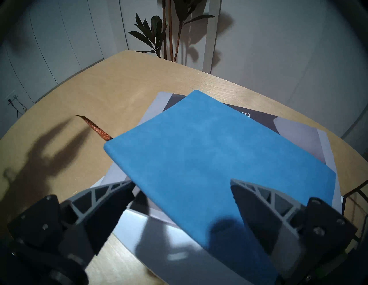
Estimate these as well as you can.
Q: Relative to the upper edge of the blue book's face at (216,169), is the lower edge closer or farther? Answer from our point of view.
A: closer
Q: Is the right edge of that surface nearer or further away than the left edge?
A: further away
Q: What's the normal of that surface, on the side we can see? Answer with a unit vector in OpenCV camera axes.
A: (0.07, -0.59, -0.80)
